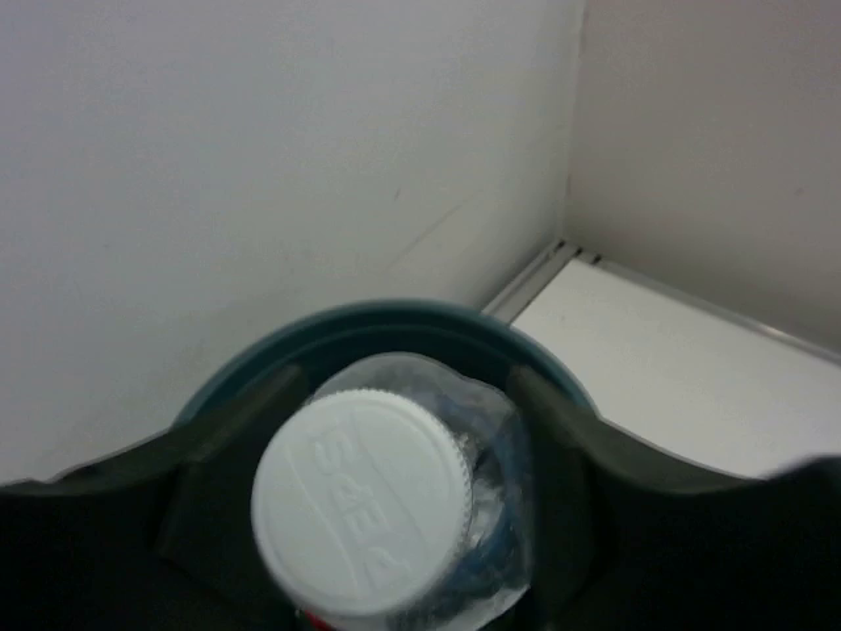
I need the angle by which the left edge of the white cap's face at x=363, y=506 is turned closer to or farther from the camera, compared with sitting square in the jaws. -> Farther from the camera by 4°.
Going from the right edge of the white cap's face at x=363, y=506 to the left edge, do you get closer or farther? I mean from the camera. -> Farther.
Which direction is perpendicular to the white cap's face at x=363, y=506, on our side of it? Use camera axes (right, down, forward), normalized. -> [-0.08, -0.37, -0.93]
